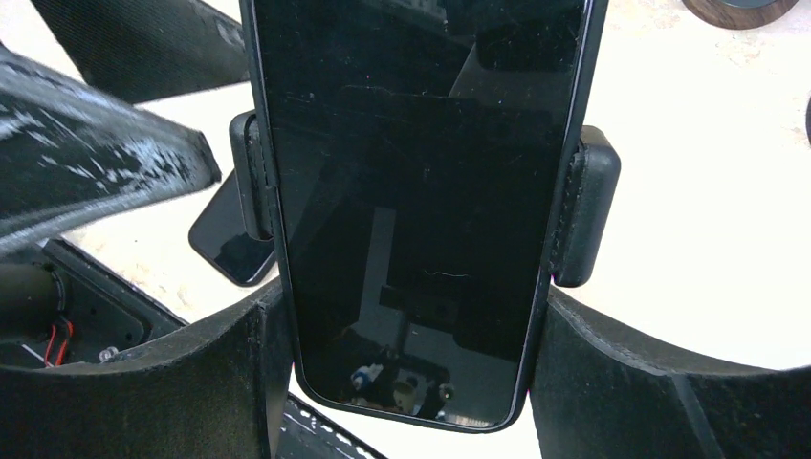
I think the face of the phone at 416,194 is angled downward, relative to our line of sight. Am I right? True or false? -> true
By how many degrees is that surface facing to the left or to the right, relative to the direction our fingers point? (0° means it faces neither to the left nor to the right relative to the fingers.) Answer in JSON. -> {"direction": "left", "degrees": 7}
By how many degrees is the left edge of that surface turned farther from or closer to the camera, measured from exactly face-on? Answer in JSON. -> {"direction": "farther", "degrees": 7}
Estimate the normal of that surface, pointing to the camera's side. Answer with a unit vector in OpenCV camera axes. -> [-0.13, 0.40, -0.91]
